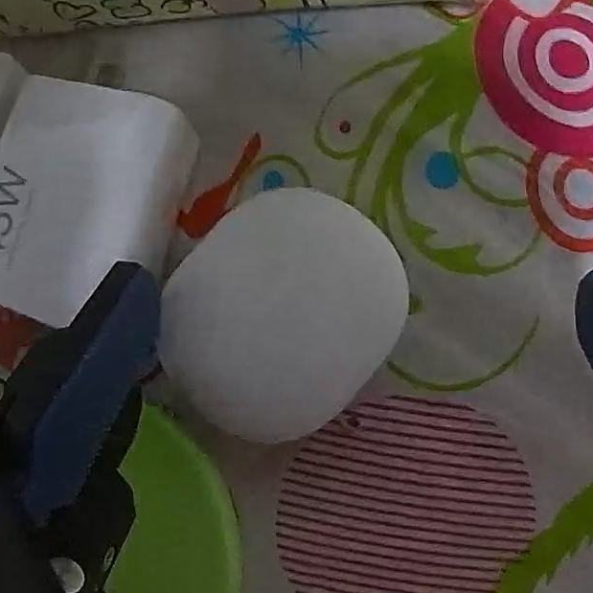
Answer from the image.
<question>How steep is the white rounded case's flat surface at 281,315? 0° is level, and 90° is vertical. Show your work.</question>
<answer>Normal (right, down, forward): [-0.08, -0.14, -0.99]
Up: [-0.13, -0.15, -0.98]
Result: 3 degrees.</answer>
